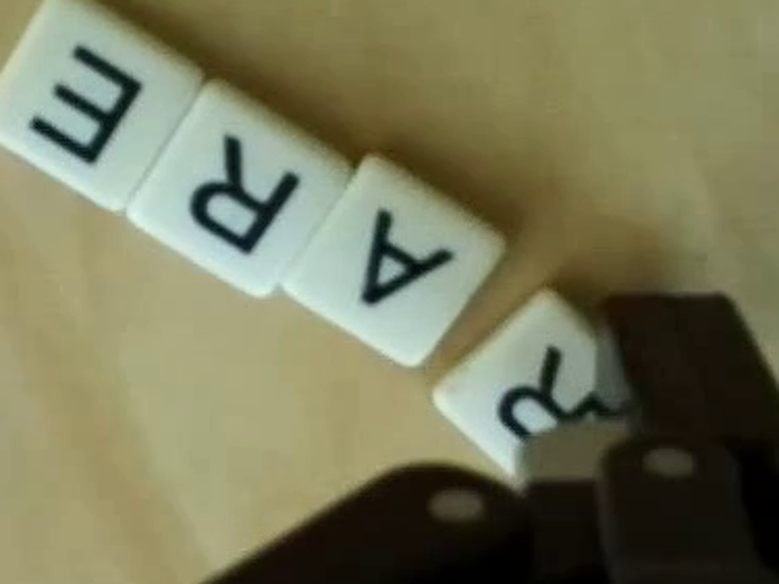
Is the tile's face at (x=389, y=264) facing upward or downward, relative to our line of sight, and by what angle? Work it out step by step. Normal (right, down, forward): x=-0.02, y=0.39, z=-0.92
Result: Down by 22 deg
